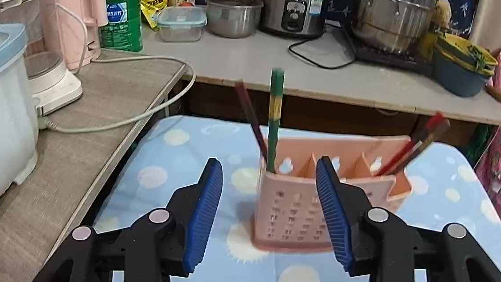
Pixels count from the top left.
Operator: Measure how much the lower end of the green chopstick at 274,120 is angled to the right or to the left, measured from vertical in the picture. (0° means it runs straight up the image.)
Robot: Left by 5 deg.
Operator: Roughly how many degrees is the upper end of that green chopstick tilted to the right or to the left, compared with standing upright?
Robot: Left by 3 deg.
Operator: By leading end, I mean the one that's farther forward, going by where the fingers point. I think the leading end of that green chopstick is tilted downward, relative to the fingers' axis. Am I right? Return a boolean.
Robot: True
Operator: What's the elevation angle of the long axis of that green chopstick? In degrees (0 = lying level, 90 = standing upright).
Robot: 83 deg.
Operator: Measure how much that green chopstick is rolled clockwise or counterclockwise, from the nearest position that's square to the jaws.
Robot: CW by 2 deg.
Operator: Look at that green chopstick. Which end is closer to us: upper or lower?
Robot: Upper.
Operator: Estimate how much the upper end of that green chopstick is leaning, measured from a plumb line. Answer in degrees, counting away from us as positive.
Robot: -6
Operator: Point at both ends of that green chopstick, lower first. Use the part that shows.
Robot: 269,172 and 278,68
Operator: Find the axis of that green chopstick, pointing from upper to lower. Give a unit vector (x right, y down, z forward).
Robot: [0.00, 0.69, 0.72]
